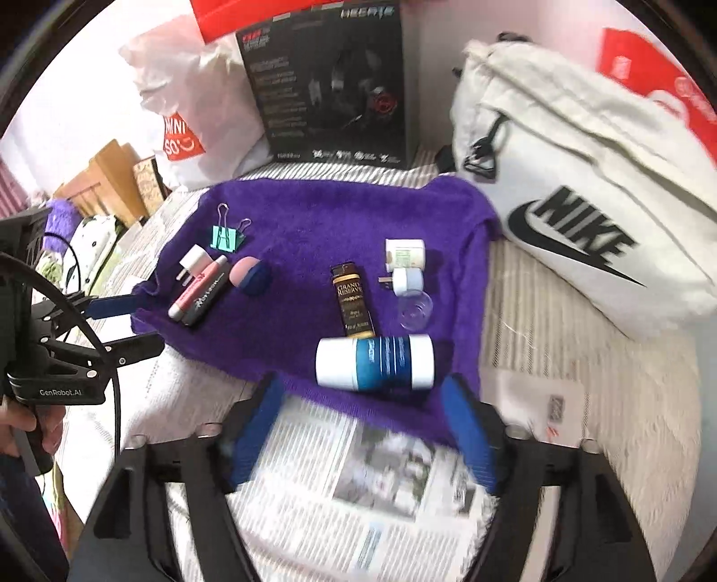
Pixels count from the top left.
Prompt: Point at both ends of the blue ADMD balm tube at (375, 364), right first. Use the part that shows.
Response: (434, 361) and (315, 366)

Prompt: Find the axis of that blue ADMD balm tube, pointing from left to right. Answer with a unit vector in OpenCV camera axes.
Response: [0.99, -0.06, -0.10]

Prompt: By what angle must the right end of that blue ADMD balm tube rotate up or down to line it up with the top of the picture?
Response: turn it down by 2 degrees

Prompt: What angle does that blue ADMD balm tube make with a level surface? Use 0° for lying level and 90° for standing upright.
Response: 0 degrees

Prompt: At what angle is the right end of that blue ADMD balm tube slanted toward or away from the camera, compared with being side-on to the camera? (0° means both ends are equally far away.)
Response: toward the camera by 3 degrees

